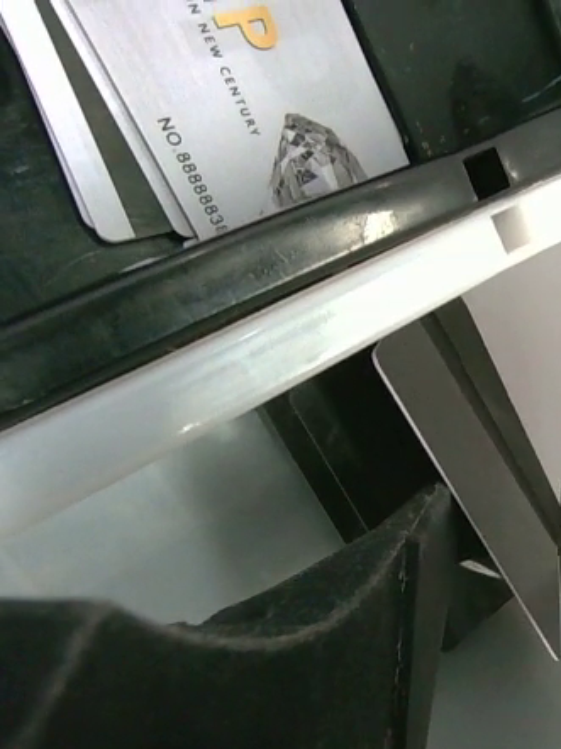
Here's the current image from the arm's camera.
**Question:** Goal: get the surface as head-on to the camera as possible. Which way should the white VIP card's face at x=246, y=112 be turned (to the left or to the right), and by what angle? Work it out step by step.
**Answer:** Normal (right, down, forward): [0.23, 0.02, -0.97]
Result: Turn it left by 13°

